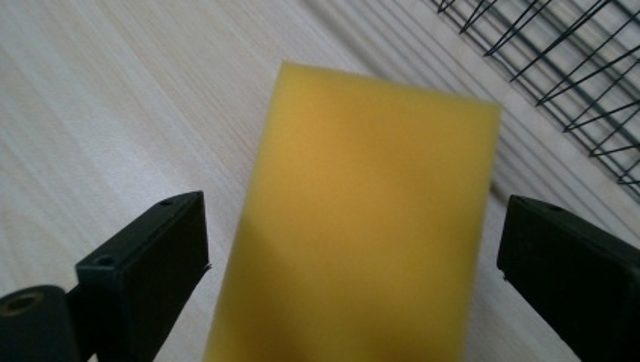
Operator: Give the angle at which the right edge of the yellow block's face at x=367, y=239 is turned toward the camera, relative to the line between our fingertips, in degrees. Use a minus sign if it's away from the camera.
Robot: 3
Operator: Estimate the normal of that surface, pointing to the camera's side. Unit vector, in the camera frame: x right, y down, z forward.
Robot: x=-0.05, y=-0.11, z=-0.99
